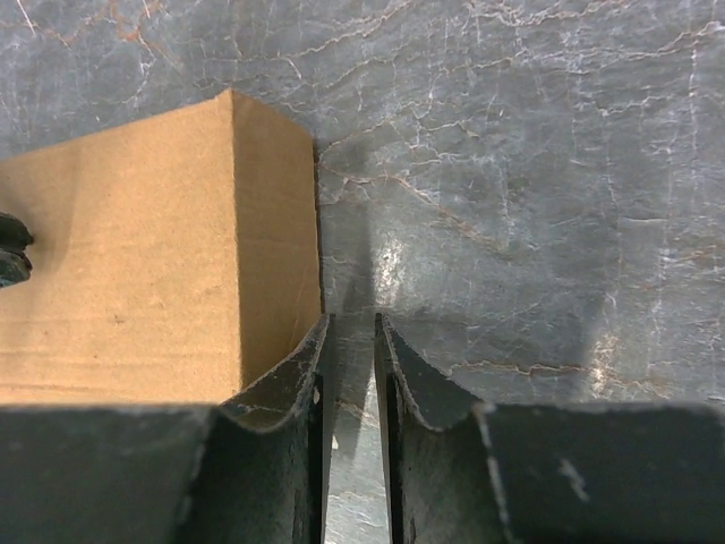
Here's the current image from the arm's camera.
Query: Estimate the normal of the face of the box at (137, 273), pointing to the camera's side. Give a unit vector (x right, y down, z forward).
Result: x=-0.40, y=-0.01, z=-0.92
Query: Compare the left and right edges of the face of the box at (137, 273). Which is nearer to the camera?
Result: The right edge
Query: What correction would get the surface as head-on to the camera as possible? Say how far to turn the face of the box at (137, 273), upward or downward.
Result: 0°
